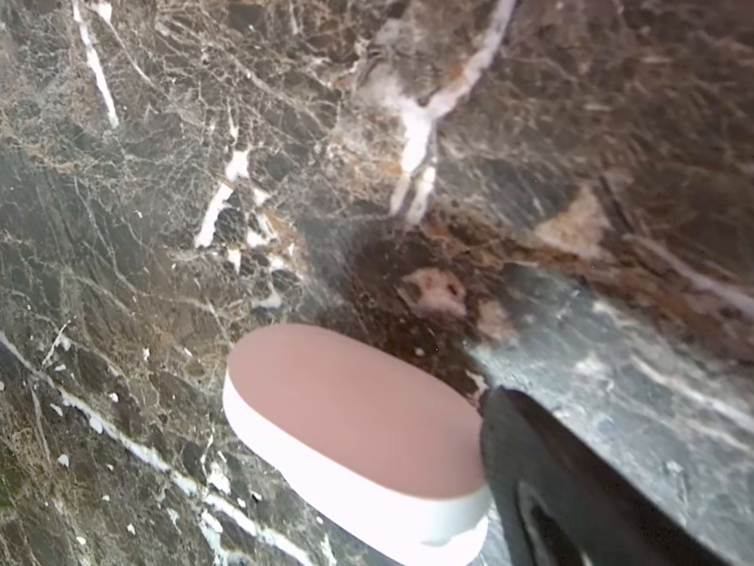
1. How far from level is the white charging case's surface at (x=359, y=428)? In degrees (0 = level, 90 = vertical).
88 deg
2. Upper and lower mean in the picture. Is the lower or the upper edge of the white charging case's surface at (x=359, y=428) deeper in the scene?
The upper edge
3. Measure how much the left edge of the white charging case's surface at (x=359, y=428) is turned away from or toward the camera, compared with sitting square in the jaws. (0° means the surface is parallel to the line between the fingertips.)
Toward the camera by 5 deg
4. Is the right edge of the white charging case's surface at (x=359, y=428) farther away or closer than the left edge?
Farther away
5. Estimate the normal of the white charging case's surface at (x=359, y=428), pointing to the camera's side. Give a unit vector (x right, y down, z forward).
[0.18, -0.88, -0.44]
